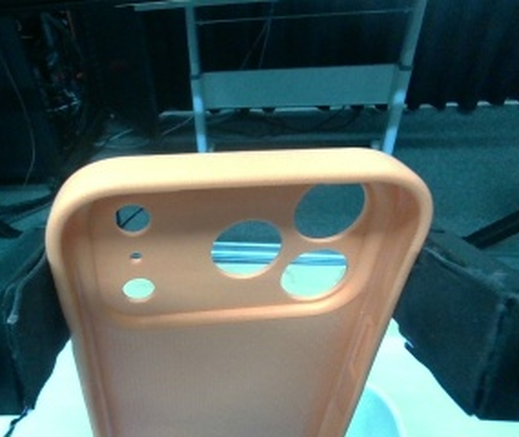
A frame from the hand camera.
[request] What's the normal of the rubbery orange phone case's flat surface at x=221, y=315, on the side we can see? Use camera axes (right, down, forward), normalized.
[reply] x=0.21, y=0.43, z=-0.88
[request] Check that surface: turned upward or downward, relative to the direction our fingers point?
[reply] down
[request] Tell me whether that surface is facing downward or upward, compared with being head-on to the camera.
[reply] down
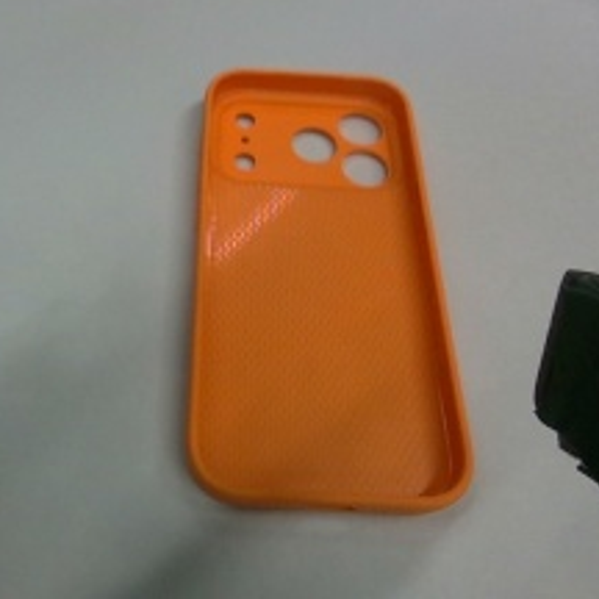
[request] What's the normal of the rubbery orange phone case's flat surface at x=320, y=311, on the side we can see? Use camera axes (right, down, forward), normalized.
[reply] x=0.20, y=-0.47, z=-0.86
